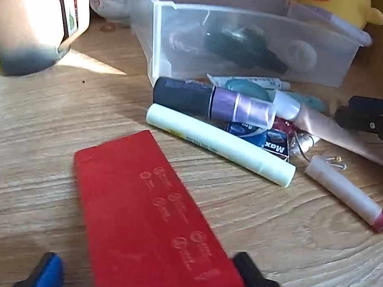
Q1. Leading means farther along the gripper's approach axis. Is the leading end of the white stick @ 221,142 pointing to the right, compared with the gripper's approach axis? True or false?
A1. False

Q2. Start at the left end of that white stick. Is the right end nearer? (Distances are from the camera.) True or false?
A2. True

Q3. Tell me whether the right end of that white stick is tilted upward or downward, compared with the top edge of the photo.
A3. Down

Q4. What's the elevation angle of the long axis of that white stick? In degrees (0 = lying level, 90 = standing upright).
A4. 2°

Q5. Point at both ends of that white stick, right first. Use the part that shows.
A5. 292,178 and 147,111

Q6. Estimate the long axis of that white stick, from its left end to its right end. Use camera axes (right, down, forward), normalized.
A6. [0.88, 0.40, -0.28]

